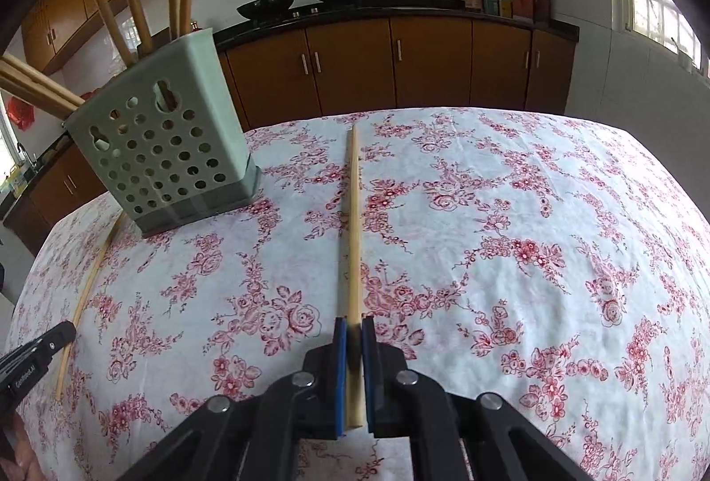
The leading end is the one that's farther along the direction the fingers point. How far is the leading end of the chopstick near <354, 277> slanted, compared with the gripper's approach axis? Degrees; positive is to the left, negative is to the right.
0
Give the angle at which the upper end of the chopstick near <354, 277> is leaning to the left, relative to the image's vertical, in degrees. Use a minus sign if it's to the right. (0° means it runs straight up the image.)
0
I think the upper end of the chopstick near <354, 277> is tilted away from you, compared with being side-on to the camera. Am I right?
yes
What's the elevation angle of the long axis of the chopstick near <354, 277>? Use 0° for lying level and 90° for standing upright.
1 deg
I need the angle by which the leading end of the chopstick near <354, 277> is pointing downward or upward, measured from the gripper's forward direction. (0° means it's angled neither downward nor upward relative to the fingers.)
upward by 37 deg
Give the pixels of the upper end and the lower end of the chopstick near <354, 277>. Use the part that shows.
<354, 124> and <354, 428>
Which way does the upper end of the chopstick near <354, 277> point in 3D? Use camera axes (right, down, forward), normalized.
[0.00, -0.74, 0.68]
